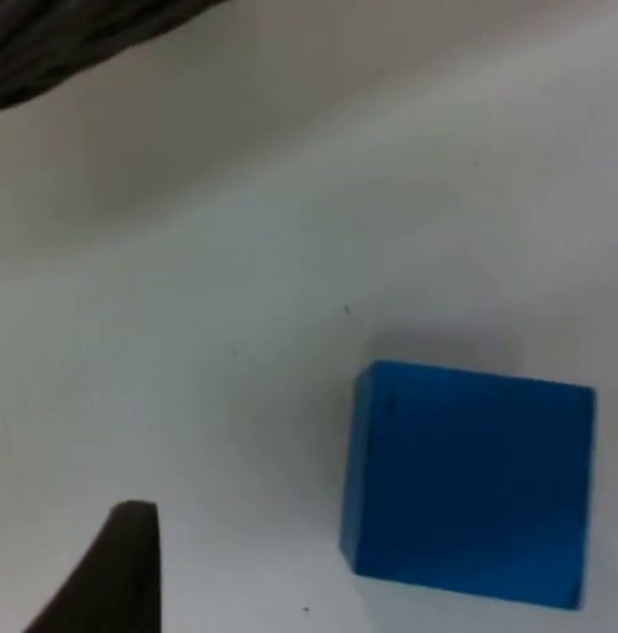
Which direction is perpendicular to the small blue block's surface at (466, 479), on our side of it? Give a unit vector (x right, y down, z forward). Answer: x=-0.04, y=-0.19, z=-0.98
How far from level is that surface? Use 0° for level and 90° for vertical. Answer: 5 degrees
